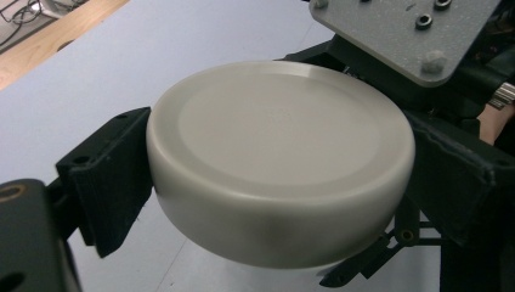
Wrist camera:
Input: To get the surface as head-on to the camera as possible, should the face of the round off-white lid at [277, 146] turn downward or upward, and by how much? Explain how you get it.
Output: Normal (right, down, forward): x=0.01, y=-0.68, z=-0.73
Result: Turn it 43° downward.
